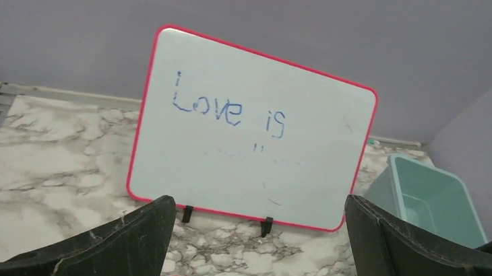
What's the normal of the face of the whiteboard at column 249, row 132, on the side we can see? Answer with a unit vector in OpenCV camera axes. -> [0.13, 0.09, -0.99]
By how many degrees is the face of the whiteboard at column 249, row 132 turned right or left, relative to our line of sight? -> 8° right.
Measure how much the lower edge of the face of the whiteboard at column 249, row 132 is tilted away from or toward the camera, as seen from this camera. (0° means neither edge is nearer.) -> 4° away from the camera.
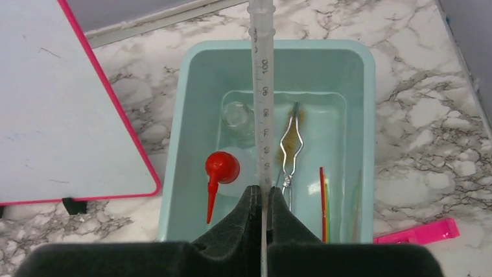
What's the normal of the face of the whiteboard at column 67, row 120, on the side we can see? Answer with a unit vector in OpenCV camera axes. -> [-0.15, 0.55, -0.82]
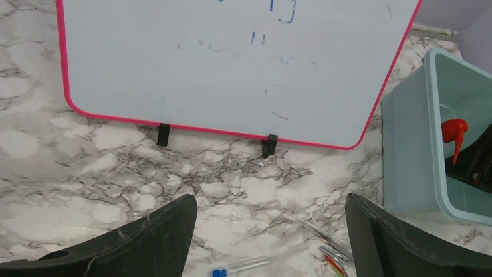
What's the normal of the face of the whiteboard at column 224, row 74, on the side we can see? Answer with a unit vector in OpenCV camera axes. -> [0.16, 0.45, -0.88]
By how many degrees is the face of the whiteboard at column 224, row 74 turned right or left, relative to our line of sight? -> 6° right.
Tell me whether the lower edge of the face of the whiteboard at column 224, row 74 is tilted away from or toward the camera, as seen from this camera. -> Away from the camera.
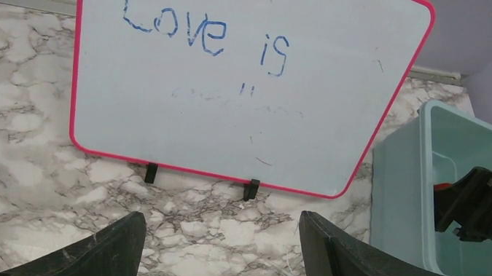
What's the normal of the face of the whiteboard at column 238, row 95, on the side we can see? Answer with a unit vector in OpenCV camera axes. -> [0.17, 0.39, -0.91]
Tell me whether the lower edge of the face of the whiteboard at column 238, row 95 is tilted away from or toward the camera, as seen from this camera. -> Away from the camera.
